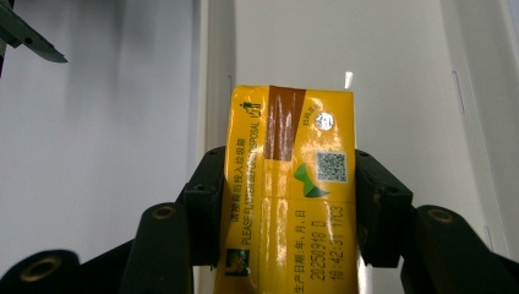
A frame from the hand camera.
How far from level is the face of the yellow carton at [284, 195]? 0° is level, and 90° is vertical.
2 deg
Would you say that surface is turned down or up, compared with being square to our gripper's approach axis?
up
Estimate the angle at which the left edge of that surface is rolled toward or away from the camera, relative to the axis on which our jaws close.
1 deg away
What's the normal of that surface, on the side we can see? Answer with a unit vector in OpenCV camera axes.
[-0.01, -0.28, -0.96]
